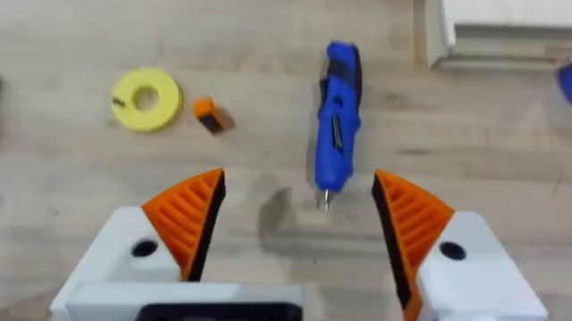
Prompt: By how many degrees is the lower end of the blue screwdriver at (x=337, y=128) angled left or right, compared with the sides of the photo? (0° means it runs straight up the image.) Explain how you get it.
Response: Ends: lower (x=326, y=209); upper (x=348, y=42)
Result: Left by 8 degrees

